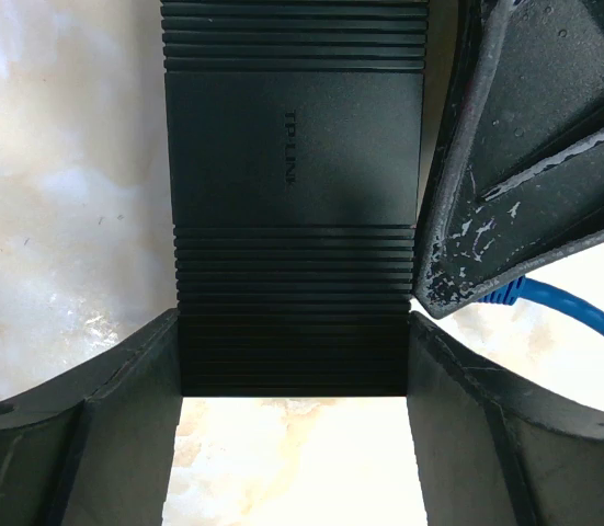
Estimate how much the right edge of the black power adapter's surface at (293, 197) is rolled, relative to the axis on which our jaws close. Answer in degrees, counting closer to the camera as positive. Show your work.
Normal (right, down, forward): x=0.05, y=0.20, z=-0.98
Line between the fingertips: x=1.00, y=0.00, z=0.02
Result: -2
